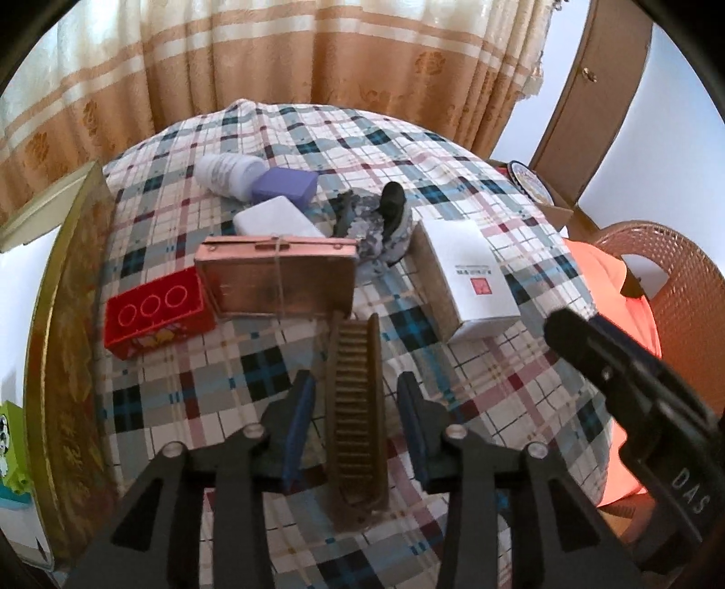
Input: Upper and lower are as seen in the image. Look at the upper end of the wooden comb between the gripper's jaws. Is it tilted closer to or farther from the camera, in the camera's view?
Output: Farther.
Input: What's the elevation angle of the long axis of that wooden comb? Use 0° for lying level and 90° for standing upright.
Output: 9°.
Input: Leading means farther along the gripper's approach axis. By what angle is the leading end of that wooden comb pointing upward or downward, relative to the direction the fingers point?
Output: 36° up.
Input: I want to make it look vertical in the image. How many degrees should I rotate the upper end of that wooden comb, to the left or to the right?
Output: Turn it 3° right.
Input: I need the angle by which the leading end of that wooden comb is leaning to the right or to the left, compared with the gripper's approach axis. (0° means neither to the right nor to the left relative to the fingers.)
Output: 3° left.
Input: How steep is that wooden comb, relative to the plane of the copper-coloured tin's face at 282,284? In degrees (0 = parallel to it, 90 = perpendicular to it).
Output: 87°.
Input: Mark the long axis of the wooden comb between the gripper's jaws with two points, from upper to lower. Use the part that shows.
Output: 351,314 and 360,511
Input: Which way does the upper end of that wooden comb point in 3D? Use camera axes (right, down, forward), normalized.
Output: x=-0.06, y=-0.74, z=0.67
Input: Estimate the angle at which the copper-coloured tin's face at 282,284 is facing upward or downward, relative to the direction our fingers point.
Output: 34° down.
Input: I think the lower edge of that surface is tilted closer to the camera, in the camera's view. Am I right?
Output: No.
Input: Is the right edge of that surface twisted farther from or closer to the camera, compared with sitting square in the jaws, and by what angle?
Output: 4° farther.
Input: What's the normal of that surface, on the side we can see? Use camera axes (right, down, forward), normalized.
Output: x=0.09, y=0.72, z=-0.69
